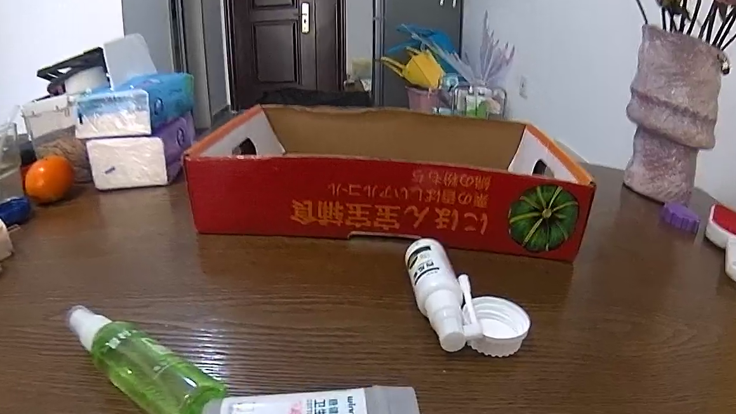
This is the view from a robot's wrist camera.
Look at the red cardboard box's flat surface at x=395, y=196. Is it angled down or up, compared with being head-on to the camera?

Down

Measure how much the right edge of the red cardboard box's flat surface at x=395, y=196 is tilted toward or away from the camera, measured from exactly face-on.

Toward by 1 degree

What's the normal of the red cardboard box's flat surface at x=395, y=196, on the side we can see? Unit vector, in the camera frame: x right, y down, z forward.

(-0.06, 0.43, -0.90)

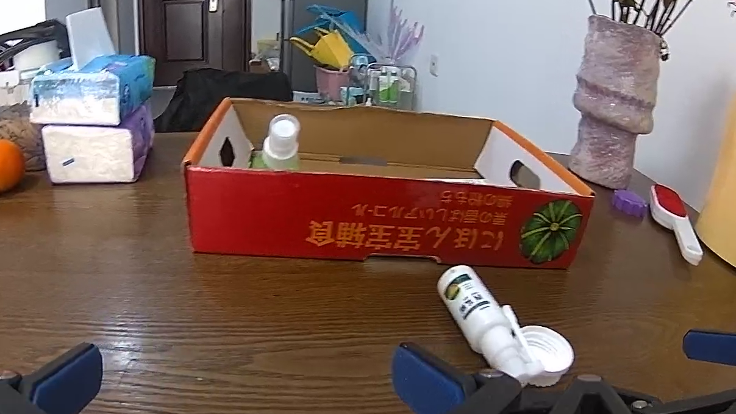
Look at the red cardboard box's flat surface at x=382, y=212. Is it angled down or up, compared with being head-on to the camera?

Down

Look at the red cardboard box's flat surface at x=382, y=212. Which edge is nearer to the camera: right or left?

Left

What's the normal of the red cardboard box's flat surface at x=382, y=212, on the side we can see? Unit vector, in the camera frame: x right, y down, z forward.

(0.14, 0.48, -0.86)

